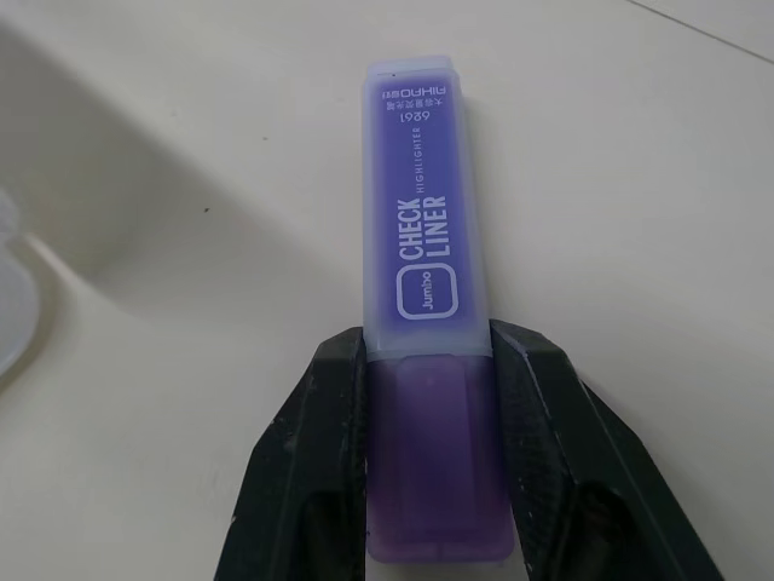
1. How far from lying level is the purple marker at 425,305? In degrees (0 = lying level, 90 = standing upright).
0 deg
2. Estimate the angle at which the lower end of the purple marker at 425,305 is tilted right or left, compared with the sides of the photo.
right by 3 deg
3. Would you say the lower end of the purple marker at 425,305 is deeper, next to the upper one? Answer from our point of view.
no
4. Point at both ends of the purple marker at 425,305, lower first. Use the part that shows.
439,560 and 411,59
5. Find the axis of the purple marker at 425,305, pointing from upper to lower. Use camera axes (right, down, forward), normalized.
x=0.02, y=0.92, z=-0.39
